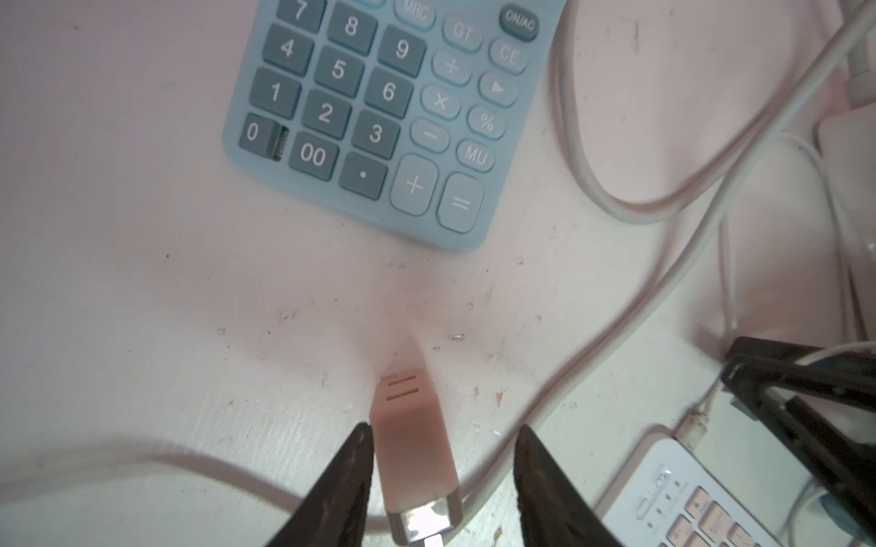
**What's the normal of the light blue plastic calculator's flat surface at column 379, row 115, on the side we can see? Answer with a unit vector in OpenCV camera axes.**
(0.09, 0.09, -0.99)

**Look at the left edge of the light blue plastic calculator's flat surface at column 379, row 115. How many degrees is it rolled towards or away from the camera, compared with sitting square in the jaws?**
5 degrees towards the camera

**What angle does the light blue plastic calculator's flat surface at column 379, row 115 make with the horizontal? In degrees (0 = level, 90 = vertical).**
7 degrees

